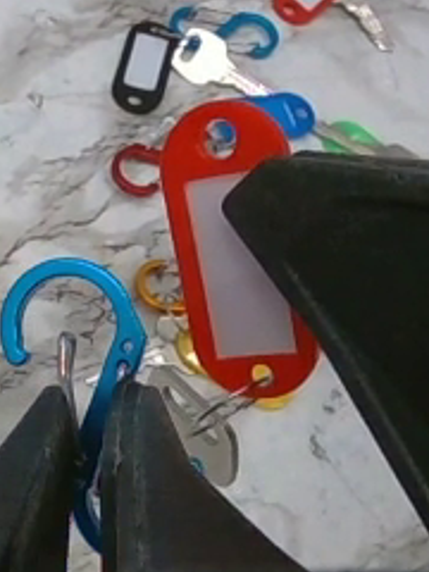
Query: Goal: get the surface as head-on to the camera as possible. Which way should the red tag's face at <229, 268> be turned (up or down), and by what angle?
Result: turn it up by 7°
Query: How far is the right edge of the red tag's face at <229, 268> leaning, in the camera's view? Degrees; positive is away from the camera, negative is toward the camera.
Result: -7
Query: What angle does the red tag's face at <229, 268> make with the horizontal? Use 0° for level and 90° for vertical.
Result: 45°
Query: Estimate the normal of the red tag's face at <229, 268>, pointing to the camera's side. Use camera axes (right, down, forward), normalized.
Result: (-0.14, 0.14, -0.98)
